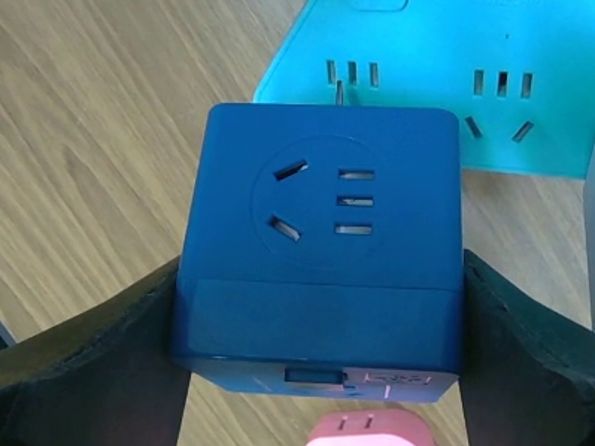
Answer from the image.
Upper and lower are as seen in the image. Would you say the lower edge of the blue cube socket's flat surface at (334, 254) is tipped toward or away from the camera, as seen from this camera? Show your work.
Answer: Normal (right, down, forward): x=-0.09, y=-0.40, z=-0.91
Result: toward the camera
